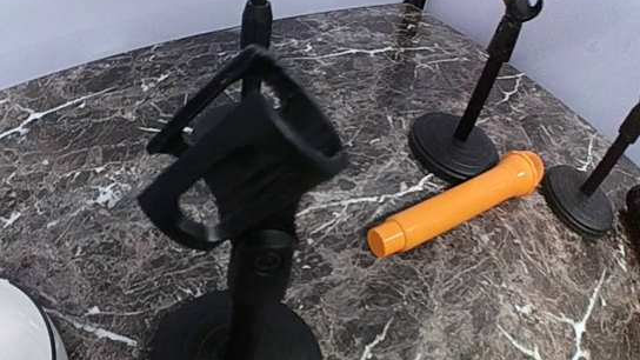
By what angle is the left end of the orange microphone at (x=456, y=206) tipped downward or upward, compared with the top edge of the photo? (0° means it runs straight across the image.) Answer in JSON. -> {"direction": "down", "degrees": 27}
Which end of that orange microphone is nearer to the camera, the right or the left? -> left
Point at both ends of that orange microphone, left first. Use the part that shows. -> (x=370, y=247) and (x=541, y=161)
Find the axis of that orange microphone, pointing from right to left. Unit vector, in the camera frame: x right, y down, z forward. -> (-0.86, 0.29, -0.43)
